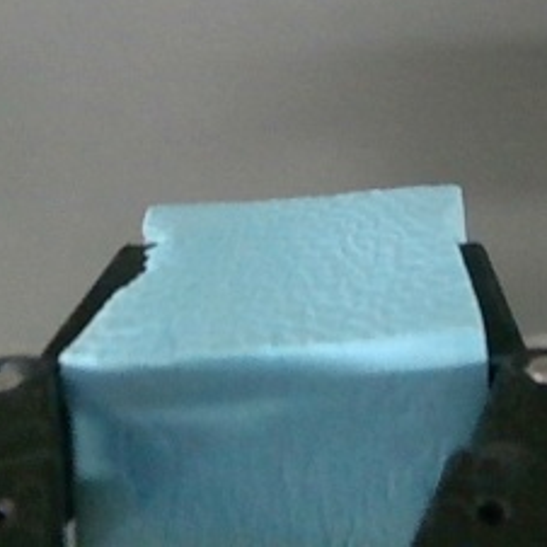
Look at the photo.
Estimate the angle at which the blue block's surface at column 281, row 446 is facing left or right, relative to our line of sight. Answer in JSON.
{"direction": "left", "degrees": 1}

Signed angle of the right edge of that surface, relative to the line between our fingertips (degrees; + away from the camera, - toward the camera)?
4

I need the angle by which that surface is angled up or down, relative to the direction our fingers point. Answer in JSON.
{"direction": "down", "degrees": 1}

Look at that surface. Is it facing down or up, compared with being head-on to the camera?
Down

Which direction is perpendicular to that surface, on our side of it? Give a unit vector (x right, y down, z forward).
x=-0.03, y=0.40, z=-0.92

